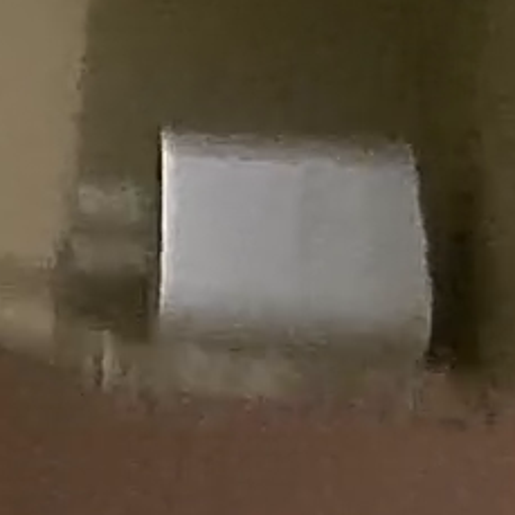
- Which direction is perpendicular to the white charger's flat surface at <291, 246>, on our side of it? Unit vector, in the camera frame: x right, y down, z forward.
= x=0.10, y=-0.67, z=-0.74
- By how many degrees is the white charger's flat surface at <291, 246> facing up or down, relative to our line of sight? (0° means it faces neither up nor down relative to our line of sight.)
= Up by 43°.
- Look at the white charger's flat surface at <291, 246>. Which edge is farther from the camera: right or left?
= The right edge.
